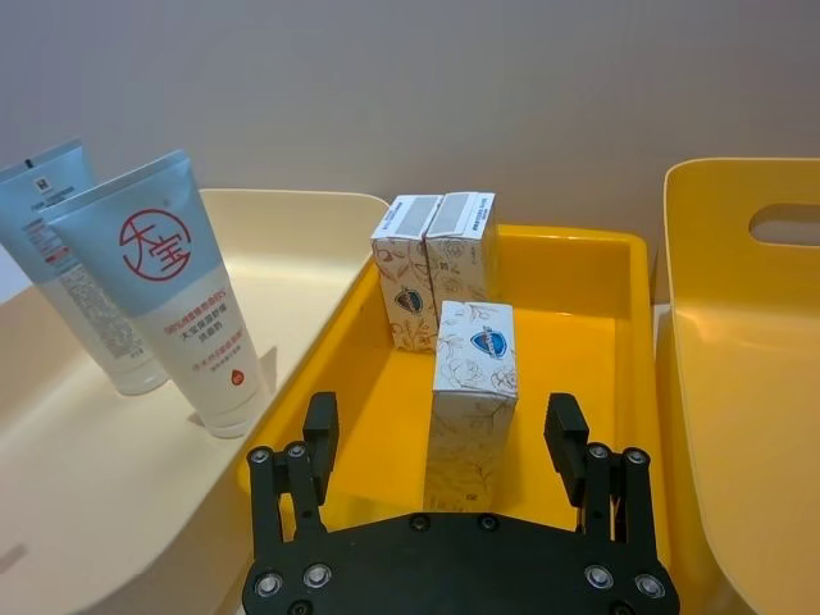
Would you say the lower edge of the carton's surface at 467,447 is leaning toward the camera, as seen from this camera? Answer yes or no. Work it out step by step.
Normal (right, down, forward): (-0.10, 0.62, -0.77)
Result: No
